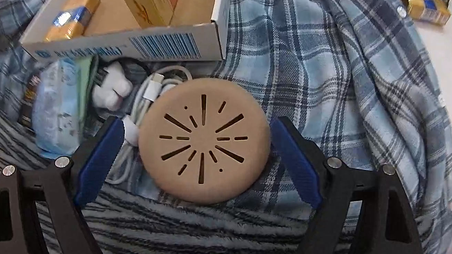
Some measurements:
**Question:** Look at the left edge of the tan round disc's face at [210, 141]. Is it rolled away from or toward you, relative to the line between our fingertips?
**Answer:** Away.

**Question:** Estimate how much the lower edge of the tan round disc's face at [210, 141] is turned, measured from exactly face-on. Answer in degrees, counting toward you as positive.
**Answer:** 9

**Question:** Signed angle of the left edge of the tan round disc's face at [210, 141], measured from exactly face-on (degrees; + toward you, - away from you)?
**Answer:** -5

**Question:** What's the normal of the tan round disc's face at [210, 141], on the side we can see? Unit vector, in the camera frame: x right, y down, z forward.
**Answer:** (-0.02, -0.22, -0.98)

